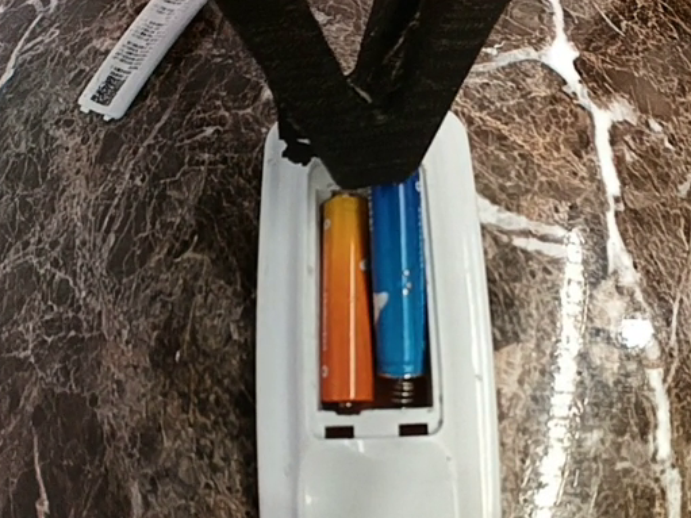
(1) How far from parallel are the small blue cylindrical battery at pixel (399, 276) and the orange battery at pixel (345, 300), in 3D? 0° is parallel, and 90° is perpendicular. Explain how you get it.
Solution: Ends: upper (396, 174); lower (402, 378)
Axis, lower to upper (right, down, forward): (0.00, -0.97, 0.25)
Other ends: upper (346, 195); lower (346, 406)
Other axis, lower to upper: (0.00, -0.94, 0.34)
Result: 5°
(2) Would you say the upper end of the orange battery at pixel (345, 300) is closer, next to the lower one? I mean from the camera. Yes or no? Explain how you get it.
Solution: Ends: upper (346, 195); lower (346, 406)
Axis, lower to upper (right, down, forward): (0.00, -0.94, 0.34)
Result: No
